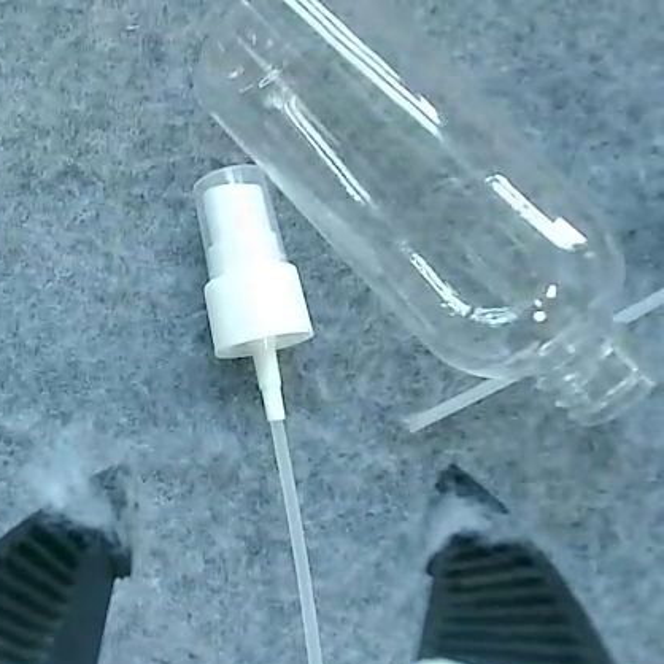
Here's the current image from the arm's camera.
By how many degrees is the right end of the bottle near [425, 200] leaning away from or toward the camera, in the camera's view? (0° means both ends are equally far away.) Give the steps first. Ends: right [636, 401]; left [226, 10]
Axis, left to right (right, down, forward): [0.69, 0.72, -0.05]
Result: 6° toward the camera.
